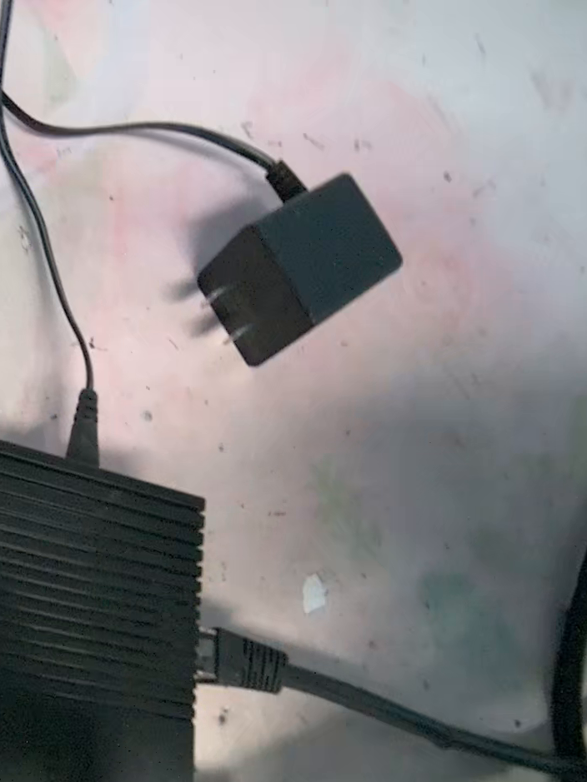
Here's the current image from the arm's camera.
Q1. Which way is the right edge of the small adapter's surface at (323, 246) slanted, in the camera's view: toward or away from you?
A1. away from me

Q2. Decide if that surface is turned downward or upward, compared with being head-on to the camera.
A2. upward

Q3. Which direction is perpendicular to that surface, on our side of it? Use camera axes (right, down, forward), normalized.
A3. x=0.68, y=-0.38, z=-0.63

